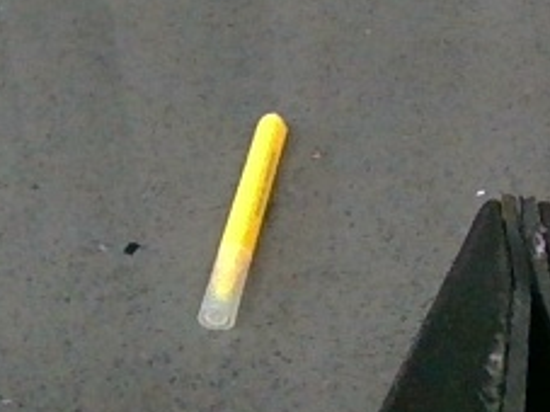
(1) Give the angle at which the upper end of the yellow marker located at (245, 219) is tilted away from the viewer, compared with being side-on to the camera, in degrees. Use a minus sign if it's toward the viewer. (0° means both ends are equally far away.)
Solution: 44
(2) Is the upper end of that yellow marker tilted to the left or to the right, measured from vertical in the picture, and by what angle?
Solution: right by 16°
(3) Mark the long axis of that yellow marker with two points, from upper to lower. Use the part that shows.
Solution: (276, 114) and (212, 329)
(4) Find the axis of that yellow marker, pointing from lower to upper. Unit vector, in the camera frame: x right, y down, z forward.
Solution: x=0.18, y=-0.69, z=0.70
